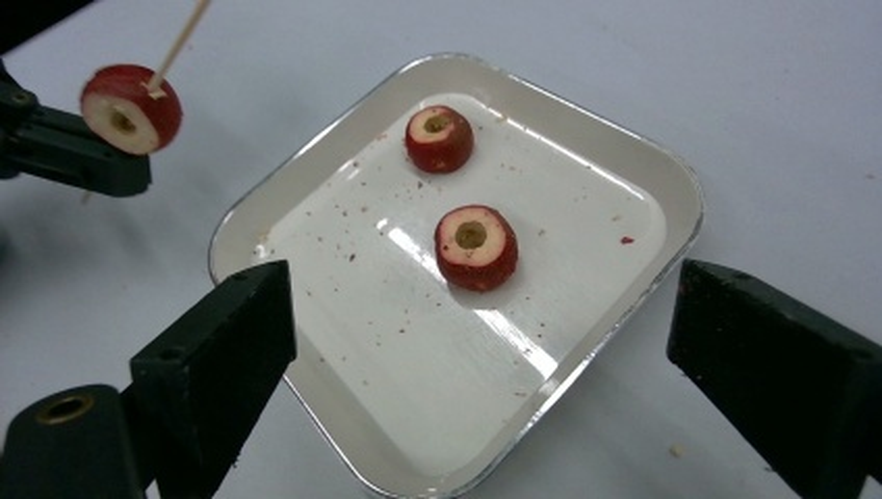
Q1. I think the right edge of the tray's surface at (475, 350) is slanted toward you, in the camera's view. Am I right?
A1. Yes

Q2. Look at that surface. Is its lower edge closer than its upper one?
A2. Yes

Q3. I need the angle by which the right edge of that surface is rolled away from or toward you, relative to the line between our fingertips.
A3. Toward by 14 deg

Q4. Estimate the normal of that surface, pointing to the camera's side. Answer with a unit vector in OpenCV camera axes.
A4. x=-0.22, y=-0.49, z=-0.84

